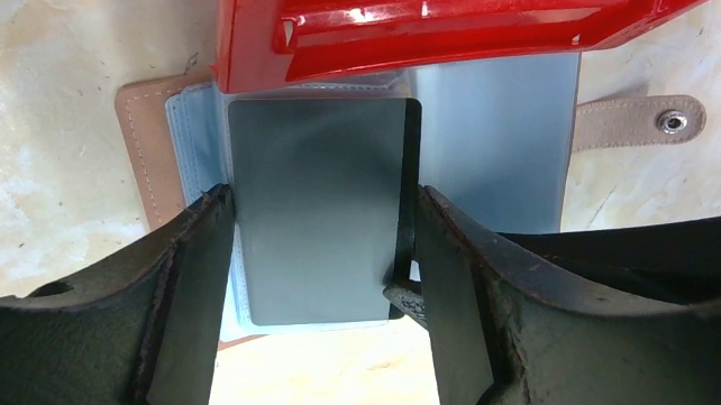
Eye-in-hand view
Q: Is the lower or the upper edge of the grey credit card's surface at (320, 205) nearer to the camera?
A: upper
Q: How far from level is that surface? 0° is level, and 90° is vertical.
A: 17 degrees
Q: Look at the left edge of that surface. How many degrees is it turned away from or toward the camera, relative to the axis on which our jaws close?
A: toward by 1 degree
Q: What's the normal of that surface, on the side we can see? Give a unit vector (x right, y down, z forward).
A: (0.08, 0.53, -0.84)
